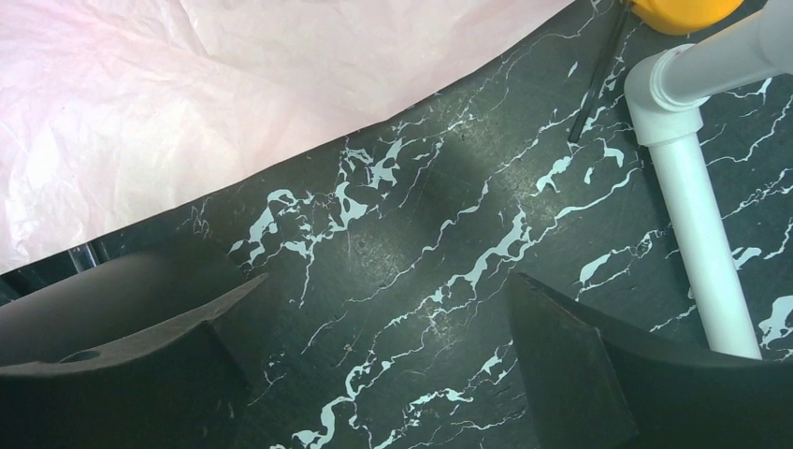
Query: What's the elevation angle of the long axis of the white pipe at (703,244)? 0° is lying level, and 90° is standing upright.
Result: 1 deg
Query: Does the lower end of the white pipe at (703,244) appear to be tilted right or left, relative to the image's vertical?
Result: Right
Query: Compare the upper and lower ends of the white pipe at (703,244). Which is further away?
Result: The lower end
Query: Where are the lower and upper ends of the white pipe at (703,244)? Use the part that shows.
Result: (739,359) and (670,139)
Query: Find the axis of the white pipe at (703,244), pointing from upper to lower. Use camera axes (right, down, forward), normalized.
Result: x=0.39, y=0.91, z=0.13
